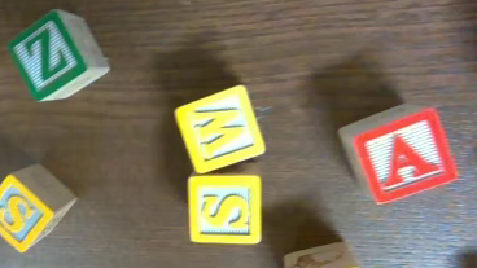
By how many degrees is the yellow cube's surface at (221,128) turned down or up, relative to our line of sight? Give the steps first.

Normal (right, down, forward): x=-0.02, y=0.12, z=-0.99
Result: Down by 6°.

